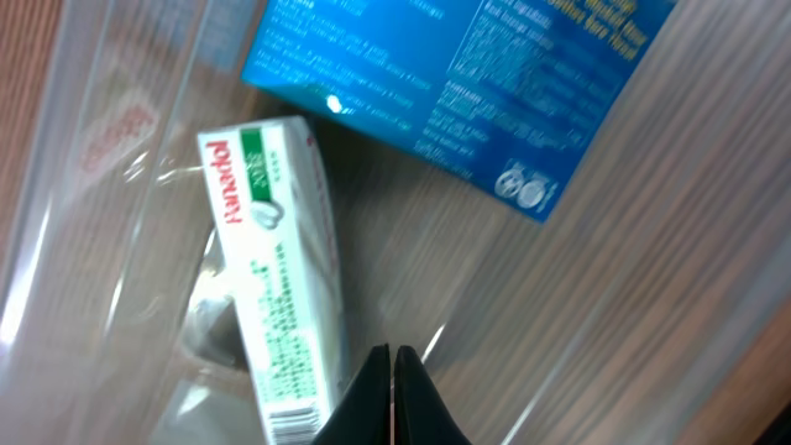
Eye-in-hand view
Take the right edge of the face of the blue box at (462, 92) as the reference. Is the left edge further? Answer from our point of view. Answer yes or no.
No
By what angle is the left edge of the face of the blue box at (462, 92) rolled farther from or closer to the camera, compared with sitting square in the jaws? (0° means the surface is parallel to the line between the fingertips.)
7 degrees closer
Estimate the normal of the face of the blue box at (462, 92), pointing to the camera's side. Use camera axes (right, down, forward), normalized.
x=0.12, y=0.33, z=-0.94
